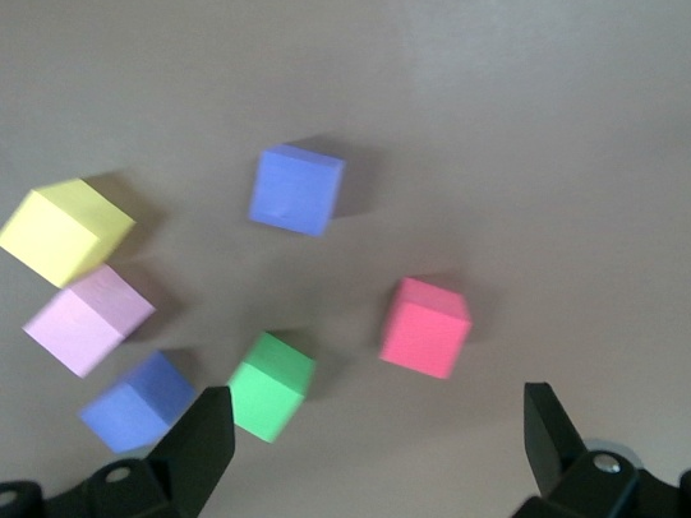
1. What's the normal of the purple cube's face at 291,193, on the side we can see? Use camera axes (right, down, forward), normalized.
x=-0.13, y=0.32, z=-0.94
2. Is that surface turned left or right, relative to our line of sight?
left
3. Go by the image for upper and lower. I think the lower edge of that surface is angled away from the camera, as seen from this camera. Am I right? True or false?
true
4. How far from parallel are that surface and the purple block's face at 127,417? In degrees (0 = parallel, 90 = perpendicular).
2°
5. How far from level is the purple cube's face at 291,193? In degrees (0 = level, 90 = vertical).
1°
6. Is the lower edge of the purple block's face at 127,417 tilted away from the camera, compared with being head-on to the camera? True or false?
true
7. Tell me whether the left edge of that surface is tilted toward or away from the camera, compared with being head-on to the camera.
away
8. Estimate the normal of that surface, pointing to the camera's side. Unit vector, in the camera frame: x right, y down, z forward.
x=-0.11, y=0.30, z=-0.95
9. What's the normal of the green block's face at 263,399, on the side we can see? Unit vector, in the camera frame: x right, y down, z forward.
x=-0.13, y=0.30, z=-0.94
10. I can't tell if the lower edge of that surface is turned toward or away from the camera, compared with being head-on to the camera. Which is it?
away
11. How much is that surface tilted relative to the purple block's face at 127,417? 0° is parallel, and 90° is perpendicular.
2°
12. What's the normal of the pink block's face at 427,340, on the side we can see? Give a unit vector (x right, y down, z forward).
x=-0.13, y=0.29, z=-0.95
